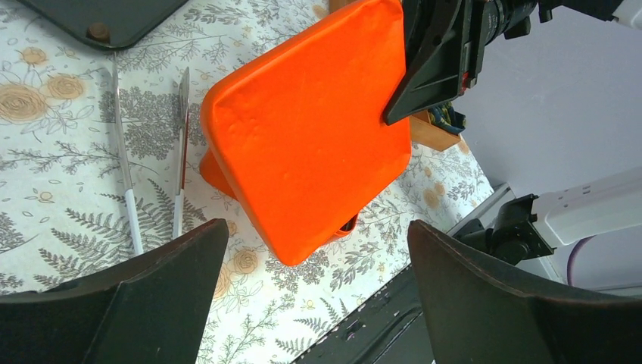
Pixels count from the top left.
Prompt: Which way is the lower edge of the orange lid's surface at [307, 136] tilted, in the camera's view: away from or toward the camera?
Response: Away.

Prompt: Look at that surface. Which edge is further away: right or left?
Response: The right edge.

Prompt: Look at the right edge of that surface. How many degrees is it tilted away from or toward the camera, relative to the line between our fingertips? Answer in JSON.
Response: {"direction": "away", "degrees": 40}

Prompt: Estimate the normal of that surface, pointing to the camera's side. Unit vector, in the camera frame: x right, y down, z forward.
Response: x=0.64, y=0.40, z=-0.65

